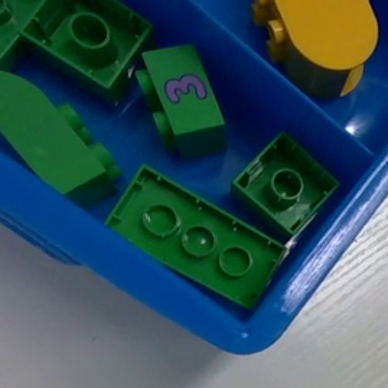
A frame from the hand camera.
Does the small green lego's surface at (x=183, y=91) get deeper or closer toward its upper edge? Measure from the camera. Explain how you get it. Normal (right, down, forward): x=-0.07, y=-0.21, z=-0.97
Result: deeper
